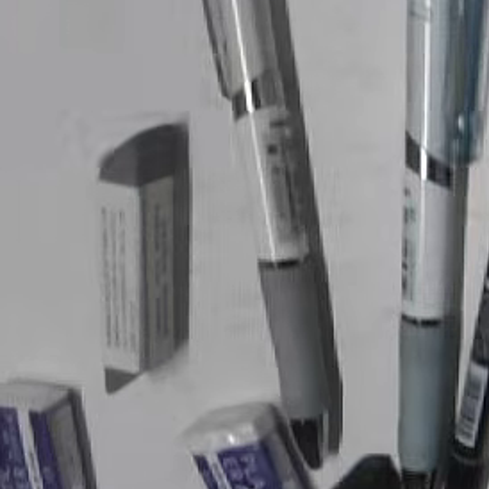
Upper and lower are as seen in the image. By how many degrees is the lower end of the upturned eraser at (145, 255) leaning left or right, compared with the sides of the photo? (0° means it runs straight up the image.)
Left by 1 deg
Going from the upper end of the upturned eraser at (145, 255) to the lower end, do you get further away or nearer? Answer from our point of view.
Further away
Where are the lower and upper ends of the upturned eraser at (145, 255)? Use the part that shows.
(142, 392) and (148, 114)
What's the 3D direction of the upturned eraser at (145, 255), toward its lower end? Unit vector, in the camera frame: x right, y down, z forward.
x=-0.08, y=0.95, z=0.31
